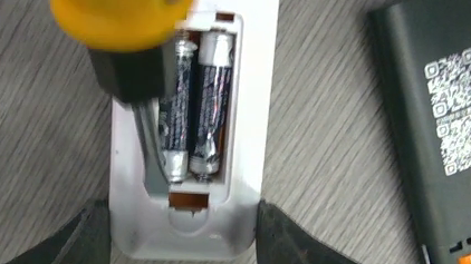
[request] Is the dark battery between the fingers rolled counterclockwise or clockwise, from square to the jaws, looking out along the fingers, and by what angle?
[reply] 7 degrees clockwise
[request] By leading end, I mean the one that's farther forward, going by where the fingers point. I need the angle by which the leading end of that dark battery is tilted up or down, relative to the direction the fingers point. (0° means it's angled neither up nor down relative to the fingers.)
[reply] 49 degrees up
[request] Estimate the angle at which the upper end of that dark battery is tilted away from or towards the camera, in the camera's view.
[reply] 2 degrees towards
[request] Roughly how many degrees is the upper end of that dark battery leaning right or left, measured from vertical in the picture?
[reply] 6 degrees right
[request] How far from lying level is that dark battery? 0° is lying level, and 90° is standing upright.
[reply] 2 degrees
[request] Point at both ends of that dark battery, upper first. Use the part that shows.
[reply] (219,30) and (204,181)
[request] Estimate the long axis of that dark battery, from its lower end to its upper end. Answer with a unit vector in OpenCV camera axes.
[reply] [0.11, -0.99, -0.08]
